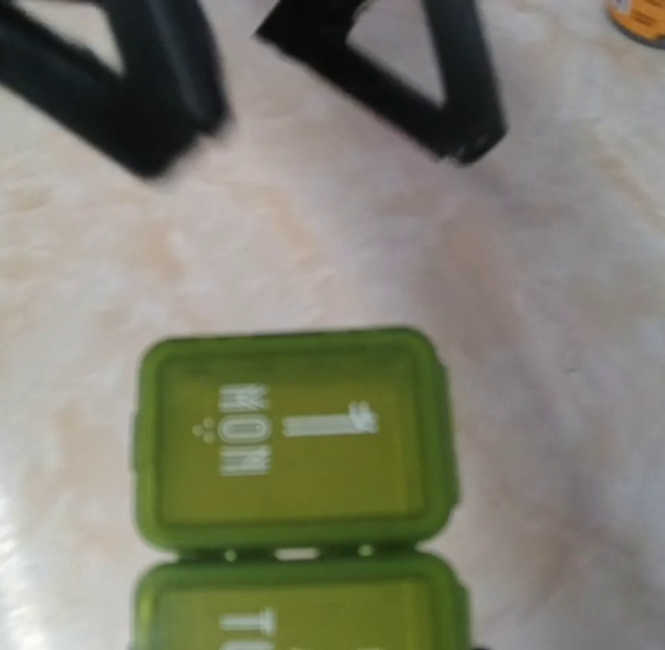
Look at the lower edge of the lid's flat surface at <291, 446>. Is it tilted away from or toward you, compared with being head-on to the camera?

toward me

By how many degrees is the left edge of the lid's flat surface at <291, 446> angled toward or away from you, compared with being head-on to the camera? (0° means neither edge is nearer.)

away from me by 3°

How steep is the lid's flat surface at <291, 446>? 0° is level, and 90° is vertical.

3°

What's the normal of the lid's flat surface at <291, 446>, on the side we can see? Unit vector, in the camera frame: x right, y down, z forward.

x=0.00, y=-0.43, z=-0.90

